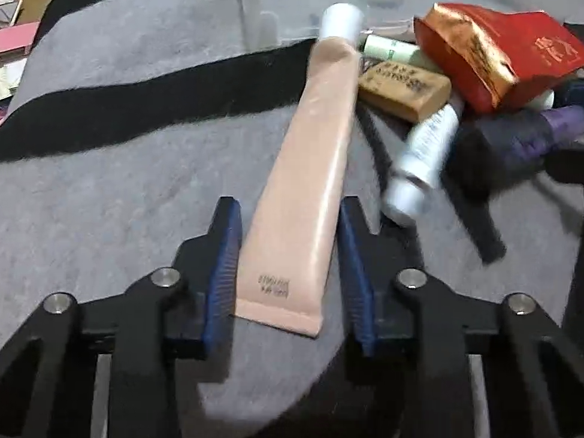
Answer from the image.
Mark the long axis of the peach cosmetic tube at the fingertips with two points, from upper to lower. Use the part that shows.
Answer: 340,36 and 270,328
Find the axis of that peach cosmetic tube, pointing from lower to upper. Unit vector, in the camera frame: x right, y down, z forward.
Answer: [0.22, -0.89, 0.39]
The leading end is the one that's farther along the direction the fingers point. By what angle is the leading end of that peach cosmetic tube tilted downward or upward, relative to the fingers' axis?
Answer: 35° up
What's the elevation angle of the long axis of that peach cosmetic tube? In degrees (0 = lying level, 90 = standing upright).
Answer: 4°
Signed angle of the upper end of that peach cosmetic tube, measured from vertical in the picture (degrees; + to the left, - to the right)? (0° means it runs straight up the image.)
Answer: -13
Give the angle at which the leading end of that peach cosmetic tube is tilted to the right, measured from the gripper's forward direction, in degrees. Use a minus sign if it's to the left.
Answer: 16
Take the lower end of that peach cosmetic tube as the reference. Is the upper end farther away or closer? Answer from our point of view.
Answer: farther away
